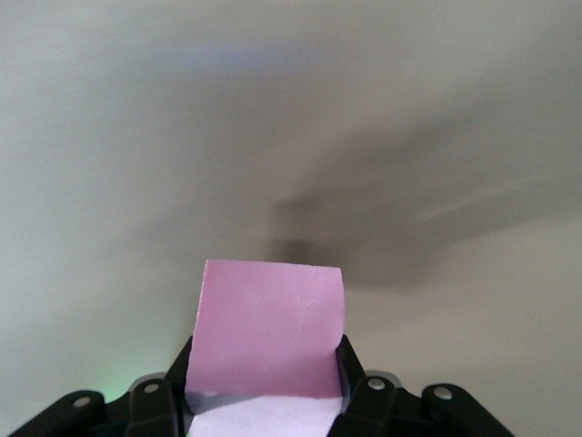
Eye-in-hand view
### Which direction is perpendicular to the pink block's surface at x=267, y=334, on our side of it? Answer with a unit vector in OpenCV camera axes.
(0.14, -0.64, -0.75)

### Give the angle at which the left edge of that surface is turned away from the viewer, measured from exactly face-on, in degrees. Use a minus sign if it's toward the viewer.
-5

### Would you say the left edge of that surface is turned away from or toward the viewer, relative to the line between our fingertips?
toward

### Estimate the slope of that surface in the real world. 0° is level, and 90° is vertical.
80°

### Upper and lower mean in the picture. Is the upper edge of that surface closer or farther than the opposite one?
farther

